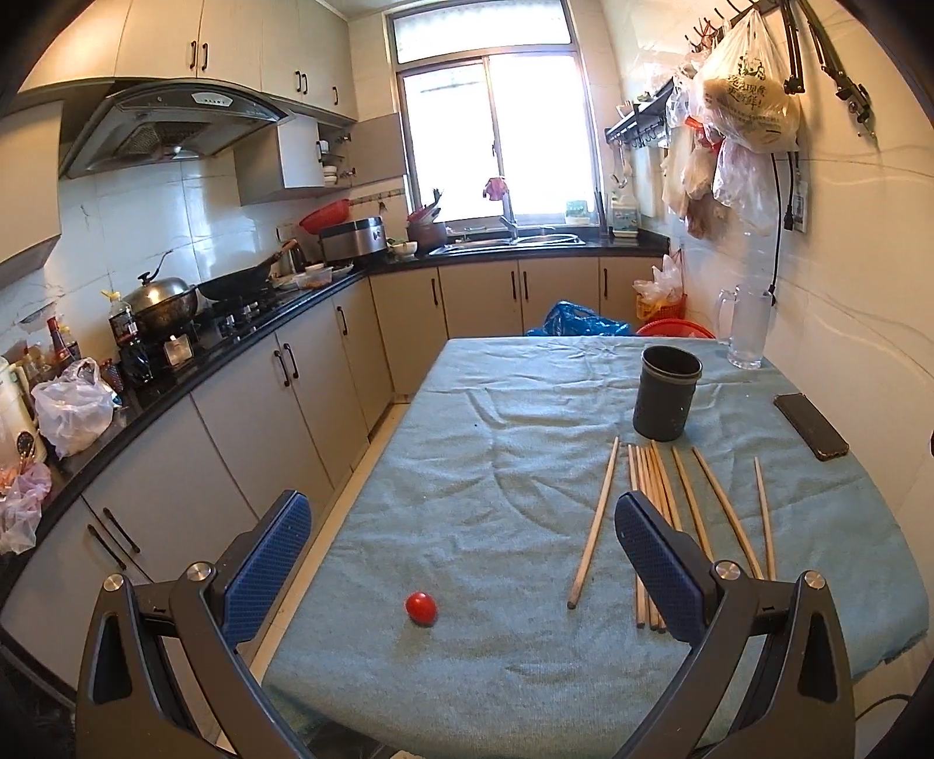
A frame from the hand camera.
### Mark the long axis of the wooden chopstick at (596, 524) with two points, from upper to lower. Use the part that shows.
(617, 436) and (569, 609)

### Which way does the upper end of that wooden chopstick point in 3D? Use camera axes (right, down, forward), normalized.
x=0.45, y=-0.45, z=0.78

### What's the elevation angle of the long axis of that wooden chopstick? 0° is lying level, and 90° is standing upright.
0 degrees.

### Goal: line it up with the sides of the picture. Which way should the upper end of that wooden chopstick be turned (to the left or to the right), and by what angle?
Turn it 16 degrees left.

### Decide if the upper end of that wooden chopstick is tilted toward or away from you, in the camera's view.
Away.

